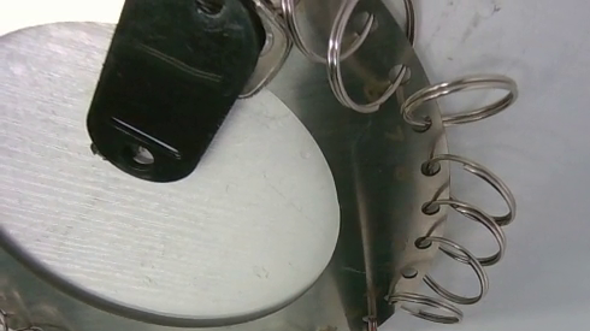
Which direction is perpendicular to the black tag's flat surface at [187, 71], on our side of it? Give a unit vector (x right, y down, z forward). [-0.09, 0.58, -0.81]
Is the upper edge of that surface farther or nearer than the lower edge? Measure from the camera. nearer
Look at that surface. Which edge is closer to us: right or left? right
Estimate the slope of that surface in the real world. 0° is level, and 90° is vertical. 3 degrees
